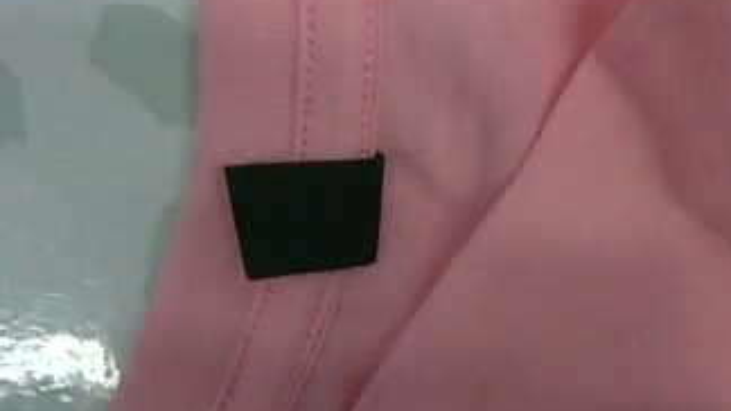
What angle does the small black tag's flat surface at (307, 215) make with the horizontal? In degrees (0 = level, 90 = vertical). 2°.
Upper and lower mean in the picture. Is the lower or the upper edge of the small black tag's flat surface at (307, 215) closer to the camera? Upper.
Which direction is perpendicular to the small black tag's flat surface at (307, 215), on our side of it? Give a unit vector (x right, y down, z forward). x=0.04, y=0.19, z=-0.98
